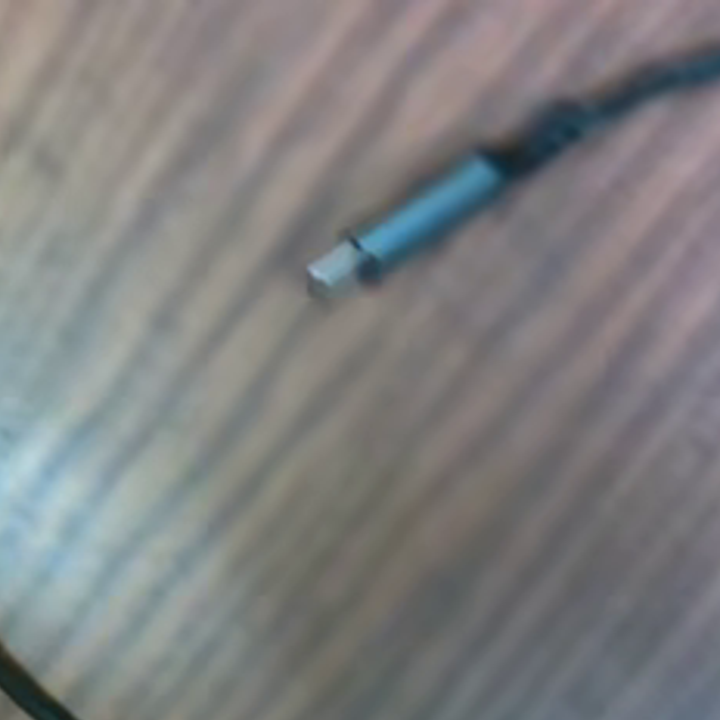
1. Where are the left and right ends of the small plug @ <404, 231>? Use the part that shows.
<312, 288> and <505, 168>
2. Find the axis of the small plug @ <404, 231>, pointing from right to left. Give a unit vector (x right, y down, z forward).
x=-0.83, y=0.52, z=-0.20
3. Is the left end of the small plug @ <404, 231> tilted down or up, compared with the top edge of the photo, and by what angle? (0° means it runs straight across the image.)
32 degrees down.
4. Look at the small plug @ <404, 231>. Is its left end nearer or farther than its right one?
Nearer.
